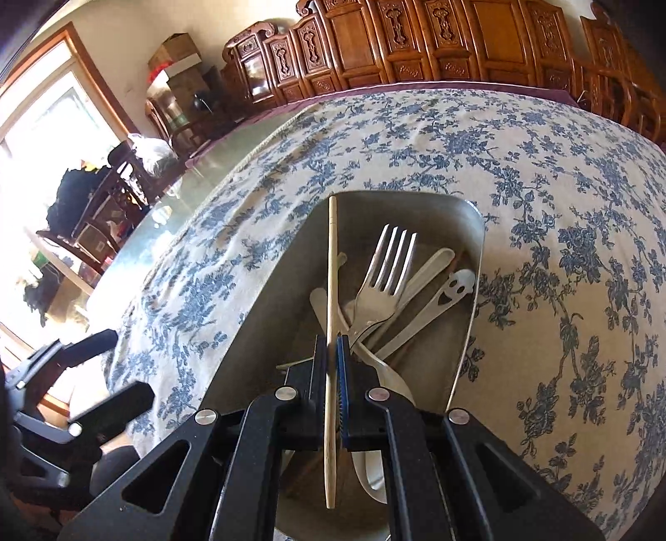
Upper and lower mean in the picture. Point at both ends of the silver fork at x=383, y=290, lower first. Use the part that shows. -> x=349, y=347 and x=414, y=232
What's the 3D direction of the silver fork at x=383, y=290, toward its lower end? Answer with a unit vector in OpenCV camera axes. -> x=-0.52, y=0.84, z=-0.18
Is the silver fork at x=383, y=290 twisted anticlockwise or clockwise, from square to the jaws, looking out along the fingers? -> Clockwise.
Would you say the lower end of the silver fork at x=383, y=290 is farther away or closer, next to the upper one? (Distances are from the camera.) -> Closer.
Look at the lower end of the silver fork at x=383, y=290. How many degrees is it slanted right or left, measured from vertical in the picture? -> 29 degrees left.
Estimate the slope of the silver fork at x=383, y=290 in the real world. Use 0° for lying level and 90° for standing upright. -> 10 degrees.
